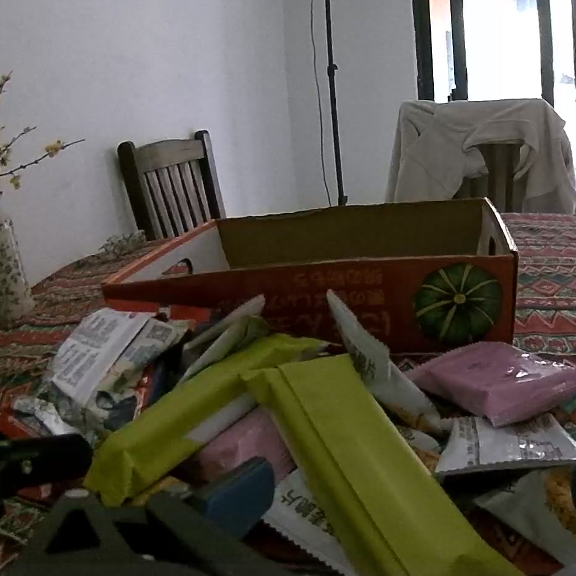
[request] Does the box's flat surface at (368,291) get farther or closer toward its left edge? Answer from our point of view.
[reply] Farther
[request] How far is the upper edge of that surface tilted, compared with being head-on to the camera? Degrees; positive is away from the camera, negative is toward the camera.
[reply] -23
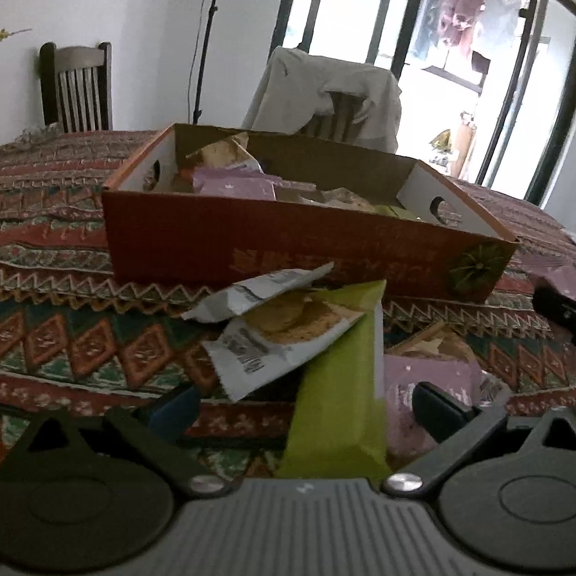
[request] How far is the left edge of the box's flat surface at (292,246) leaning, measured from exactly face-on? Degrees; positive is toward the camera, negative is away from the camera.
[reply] 8
